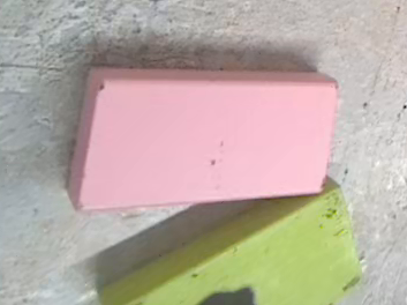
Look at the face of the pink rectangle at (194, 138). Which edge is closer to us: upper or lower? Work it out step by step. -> Normal (right, down, forward): (0.26, 0.28, -0.93)
Result: Upper
